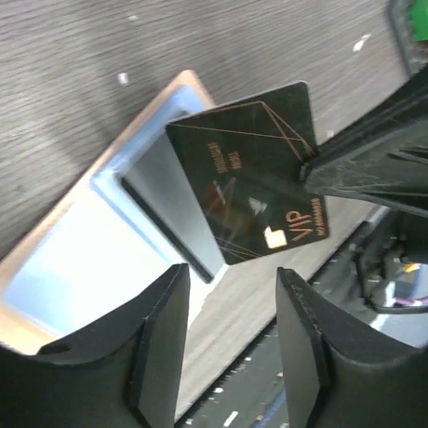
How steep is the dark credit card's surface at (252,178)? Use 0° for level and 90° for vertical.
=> 49°
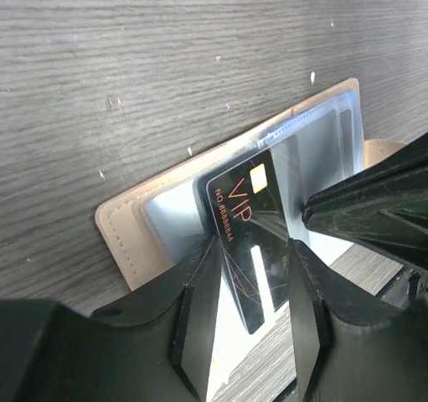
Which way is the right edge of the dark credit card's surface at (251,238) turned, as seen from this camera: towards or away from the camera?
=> away
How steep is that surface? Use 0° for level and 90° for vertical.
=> 1°
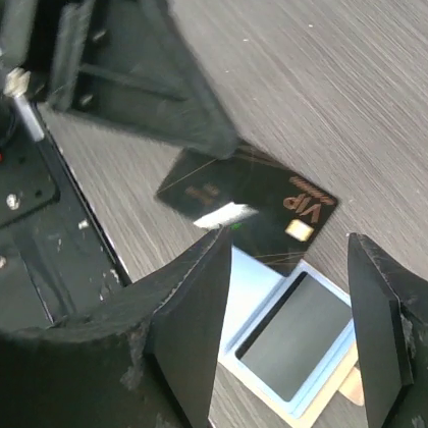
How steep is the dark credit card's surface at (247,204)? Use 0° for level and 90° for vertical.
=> 34°
